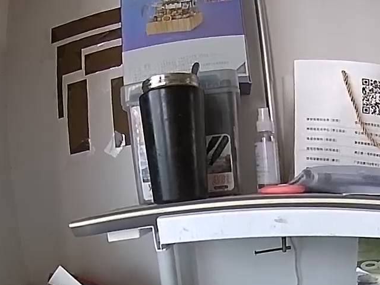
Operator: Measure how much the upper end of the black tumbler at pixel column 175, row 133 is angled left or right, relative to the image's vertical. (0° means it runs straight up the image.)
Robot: left by 5°
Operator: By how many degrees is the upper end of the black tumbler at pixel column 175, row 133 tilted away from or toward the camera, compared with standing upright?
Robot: toward the camera by 2°
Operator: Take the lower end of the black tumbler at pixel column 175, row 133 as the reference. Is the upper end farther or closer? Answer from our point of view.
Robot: farther
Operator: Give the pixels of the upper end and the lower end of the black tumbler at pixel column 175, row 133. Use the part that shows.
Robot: column 170, row 65 and column 181, row 202
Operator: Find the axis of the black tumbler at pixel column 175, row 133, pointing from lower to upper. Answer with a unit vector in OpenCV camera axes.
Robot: [-0.09, -0.99, 0.11]
